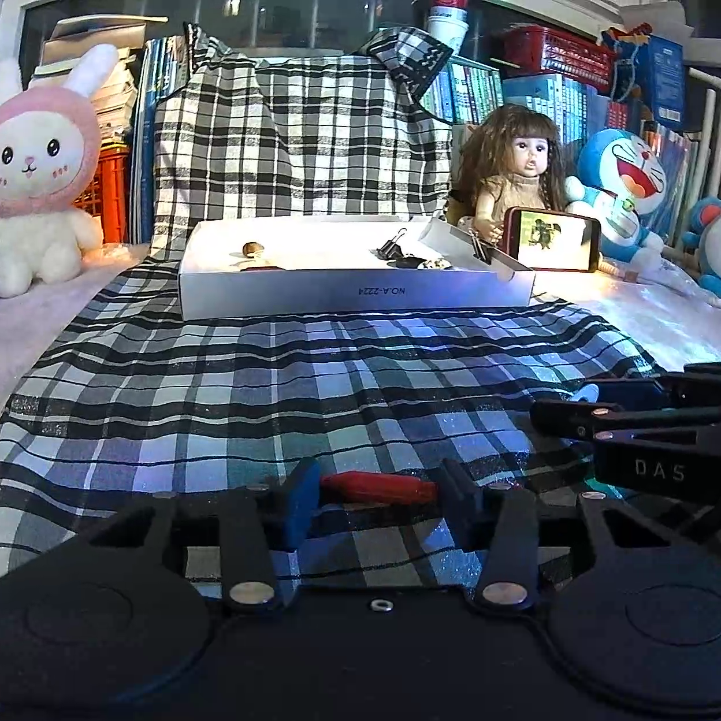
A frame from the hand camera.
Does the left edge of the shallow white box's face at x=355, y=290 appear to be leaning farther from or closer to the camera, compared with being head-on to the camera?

closer

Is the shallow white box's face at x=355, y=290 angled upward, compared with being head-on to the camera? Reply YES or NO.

NO

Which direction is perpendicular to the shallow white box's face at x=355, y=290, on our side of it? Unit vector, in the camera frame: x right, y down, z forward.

(0.28, 0.40, -0.87)

